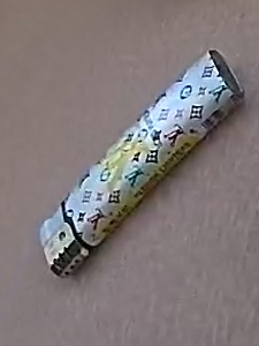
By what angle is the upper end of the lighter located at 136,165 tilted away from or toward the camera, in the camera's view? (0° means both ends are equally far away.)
20° toward

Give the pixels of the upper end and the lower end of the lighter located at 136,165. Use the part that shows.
233,70 and 47,266

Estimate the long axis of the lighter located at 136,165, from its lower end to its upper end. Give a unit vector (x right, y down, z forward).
x=0.67, y=-0.66, z=-0.35

